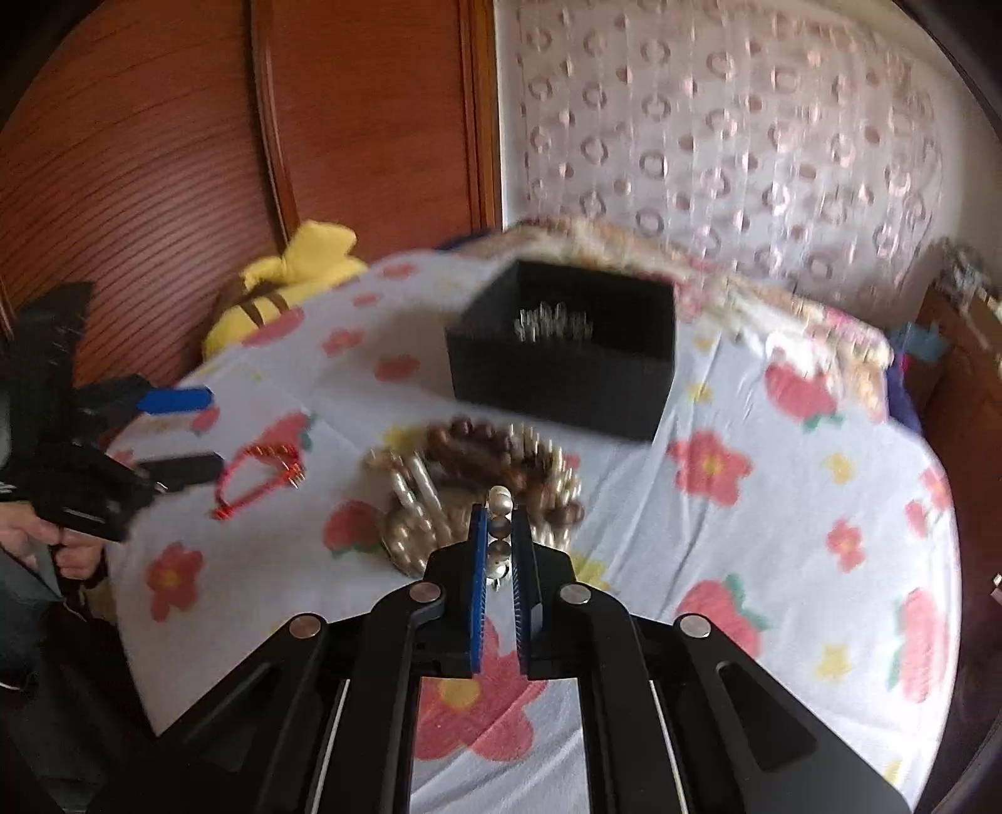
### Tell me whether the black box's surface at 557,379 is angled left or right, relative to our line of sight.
left

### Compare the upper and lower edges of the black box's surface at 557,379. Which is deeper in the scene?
the lower edge

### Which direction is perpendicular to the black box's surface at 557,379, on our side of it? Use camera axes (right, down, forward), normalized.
x=-0.36, y=0.64, z=-0.68

